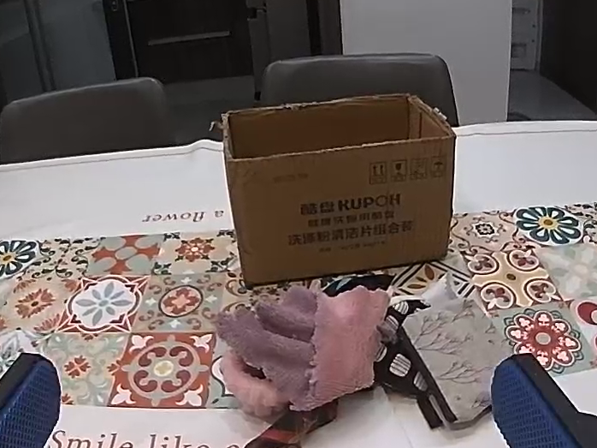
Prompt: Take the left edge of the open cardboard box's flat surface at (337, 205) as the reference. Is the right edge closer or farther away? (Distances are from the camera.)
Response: farther away

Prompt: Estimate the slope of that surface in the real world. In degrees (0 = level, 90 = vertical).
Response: 90°

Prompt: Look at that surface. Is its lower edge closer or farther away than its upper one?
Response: farther away

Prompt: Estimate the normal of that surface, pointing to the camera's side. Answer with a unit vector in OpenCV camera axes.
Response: x=0.12, y=0.52, z=-0.84

